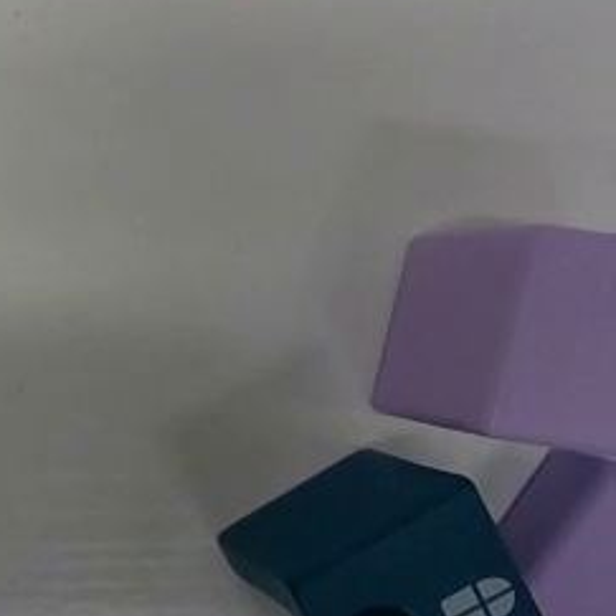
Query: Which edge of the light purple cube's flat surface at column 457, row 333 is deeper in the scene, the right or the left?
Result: the left edge
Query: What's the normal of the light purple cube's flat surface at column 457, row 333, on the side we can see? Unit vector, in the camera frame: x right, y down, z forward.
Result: x=-0.88, y=-0.18, z=-0.45
